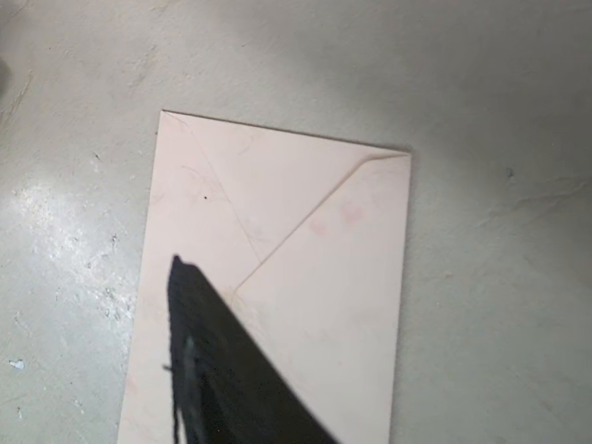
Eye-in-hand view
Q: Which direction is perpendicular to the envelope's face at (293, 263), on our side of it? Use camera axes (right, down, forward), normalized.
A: [0.01, 0.16, -0.99]
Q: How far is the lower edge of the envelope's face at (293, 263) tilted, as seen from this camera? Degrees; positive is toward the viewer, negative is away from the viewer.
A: -13
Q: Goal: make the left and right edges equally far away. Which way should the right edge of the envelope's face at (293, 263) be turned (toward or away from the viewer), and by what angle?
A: 0°
